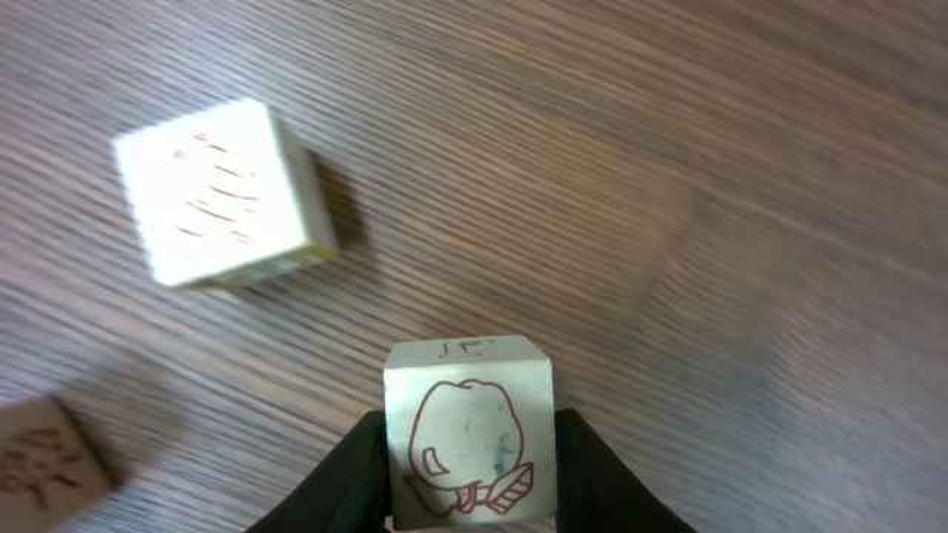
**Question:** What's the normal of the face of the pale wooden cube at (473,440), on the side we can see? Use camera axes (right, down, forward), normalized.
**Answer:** (0.09, 0.00, -1.00)

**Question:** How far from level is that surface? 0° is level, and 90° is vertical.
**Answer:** 3 degrees.

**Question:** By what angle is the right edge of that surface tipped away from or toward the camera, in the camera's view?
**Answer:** Away by 6 degrees.

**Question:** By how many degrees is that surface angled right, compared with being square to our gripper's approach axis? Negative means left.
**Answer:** 6

